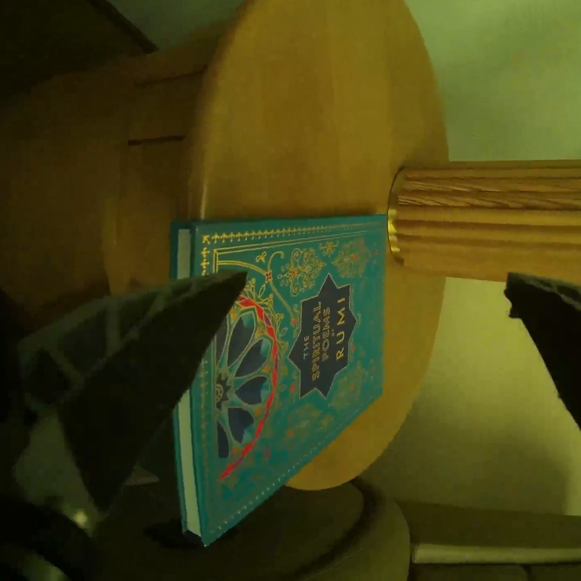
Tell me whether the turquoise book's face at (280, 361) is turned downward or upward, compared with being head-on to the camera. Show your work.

Normal (right, down, forward): [0.80, 0.14, -0.59]
Result: down

